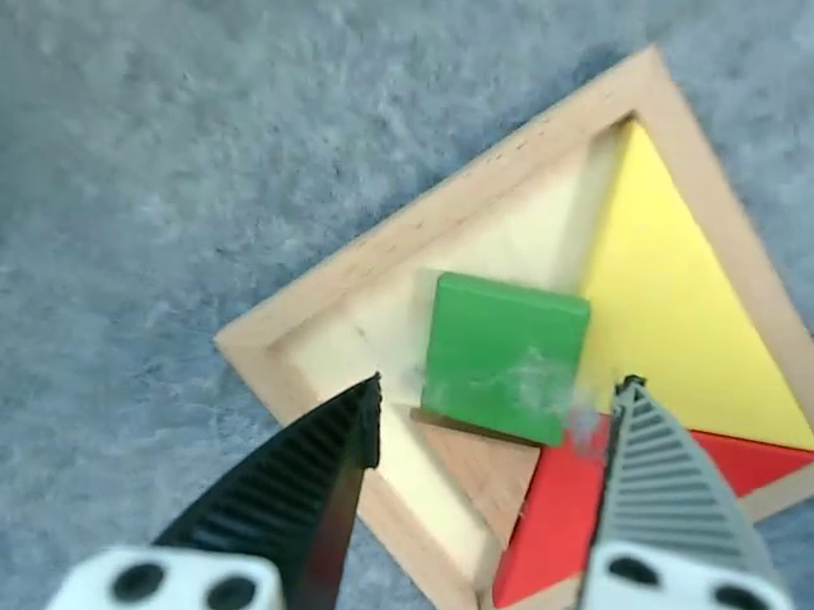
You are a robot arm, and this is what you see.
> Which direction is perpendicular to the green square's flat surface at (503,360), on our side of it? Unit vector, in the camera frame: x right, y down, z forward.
(-0.23, 0.32, -0.92)
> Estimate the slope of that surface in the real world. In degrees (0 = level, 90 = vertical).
10 degrees
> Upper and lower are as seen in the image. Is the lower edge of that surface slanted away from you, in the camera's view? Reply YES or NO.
YES
